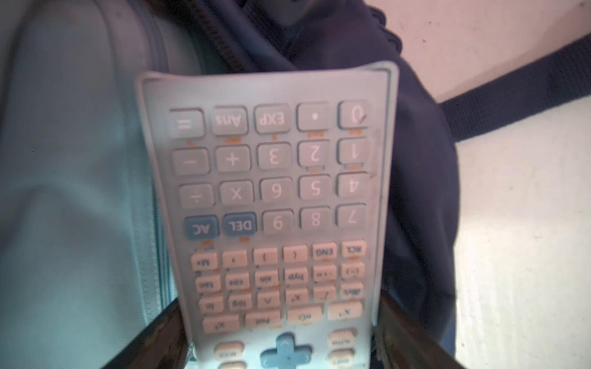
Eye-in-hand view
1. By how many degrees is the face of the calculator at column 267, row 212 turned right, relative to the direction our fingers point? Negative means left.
5
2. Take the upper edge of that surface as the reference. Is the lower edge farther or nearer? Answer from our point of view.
Farther
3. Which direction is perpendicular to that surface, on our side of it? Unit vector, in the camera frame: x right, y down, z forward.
(0.12, 0.22, -0.97)
